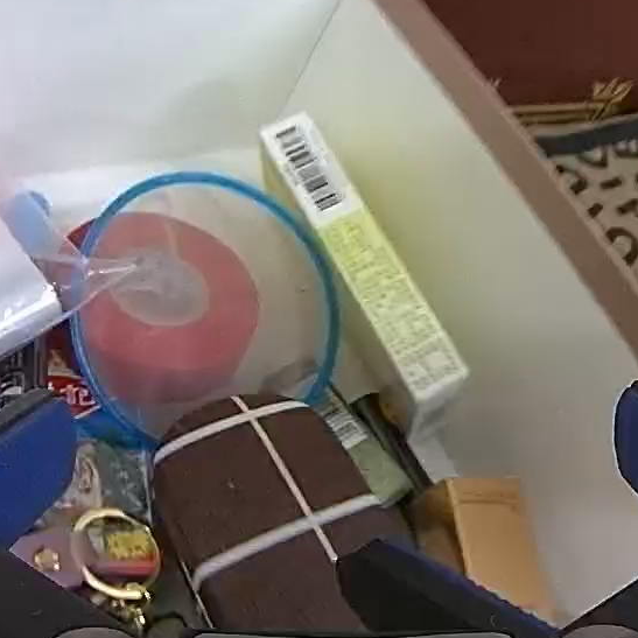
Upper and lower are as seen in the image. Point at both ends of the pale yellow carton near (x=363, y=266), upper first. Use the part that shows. (x=281, y=118) and (x=446, y=413)
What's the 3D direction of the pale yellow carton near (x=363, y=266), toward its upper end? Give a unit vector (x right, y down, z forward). (-0.44, -0.84, 0.32)
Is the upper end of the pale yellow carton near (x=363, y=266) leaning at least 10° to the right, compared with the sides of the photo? no
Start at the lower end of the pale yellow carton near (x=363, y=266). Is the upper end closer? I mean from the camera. no
